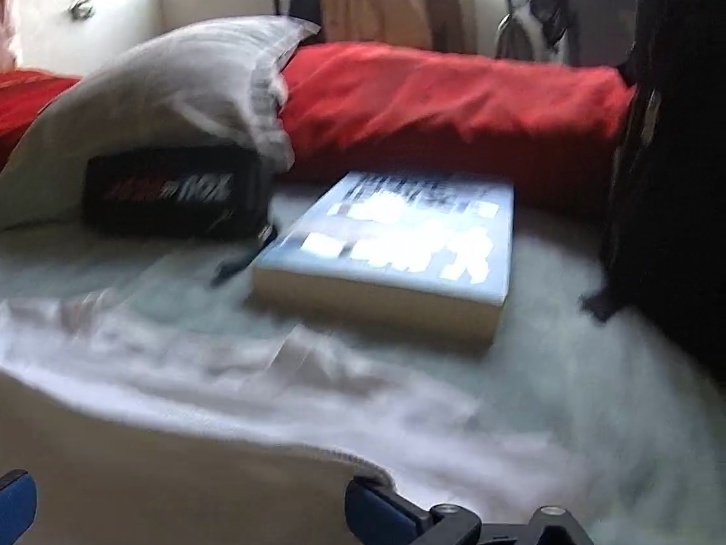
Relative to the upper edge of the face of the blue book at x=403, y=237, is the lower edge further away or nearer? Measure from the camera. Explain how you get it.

Normal (right, down, forward): [-0.02, -0.89, -0.46]
Result: Nearer

